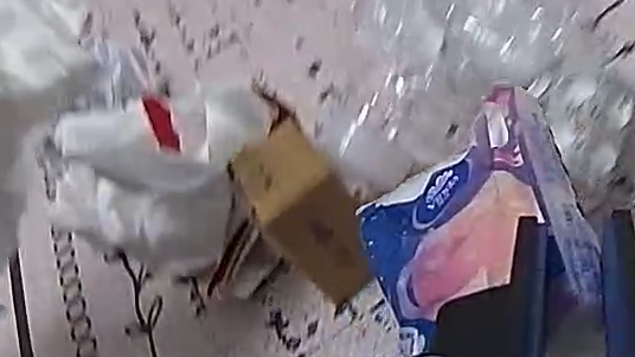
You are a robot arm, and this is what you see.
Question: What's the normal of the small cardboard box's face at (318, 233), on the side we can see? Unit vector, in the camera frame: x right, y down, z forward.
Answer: x=0.42, y=0.52, z=-0.74

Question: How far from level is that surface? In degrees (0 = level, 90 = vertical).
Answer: 89 deg

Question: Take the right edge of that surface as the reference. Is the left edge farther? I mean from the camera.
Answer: no

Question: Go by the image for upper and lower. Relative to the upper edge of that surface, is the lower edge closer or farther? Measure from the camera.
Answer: farther

